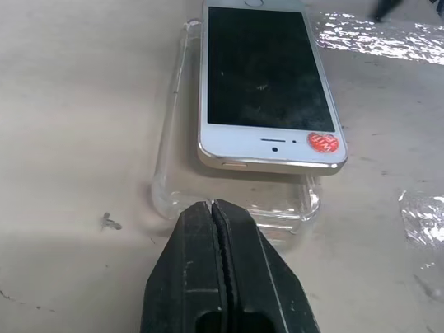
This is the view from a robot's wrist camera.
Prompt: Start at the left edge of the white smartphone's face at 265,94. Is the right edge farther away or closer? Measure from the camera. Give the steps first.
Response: Normal (right, down, forward): [0.14, -0.60, -0.78]
Result: Farther away.

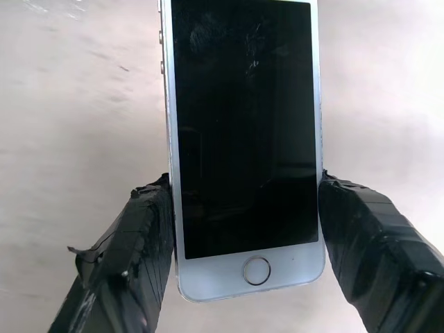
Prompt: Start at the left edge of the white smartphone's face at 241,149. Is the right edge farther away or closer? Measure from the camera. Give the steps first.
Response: Normal (right, down, forward): [0.21, 0.04, -0.98]
Result: Farther away.

